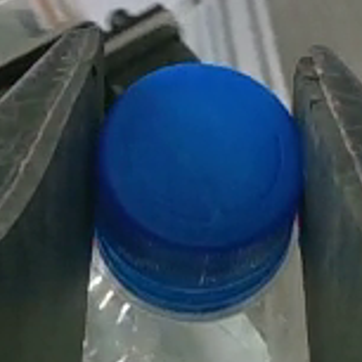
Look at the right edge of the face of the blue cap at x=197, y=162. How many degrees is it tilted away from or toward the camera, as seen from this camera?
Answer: away from the camera by 6 degrees
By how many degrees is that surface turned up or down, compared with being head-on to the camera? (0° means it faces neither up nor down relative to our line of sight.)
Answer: up by 25 degrees
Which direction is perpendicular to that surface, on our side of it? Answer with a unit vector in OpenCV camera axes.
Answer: [0.08, -0.40, -0.91]
